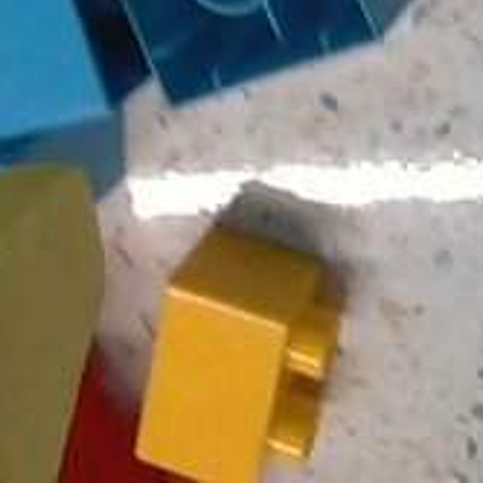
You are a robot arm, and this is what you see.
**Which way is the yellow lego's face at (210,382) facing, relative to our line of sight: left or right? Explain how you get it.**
Normal (right, down, forward): x=-0.35, y=0.52, z=-0.78
Result: left

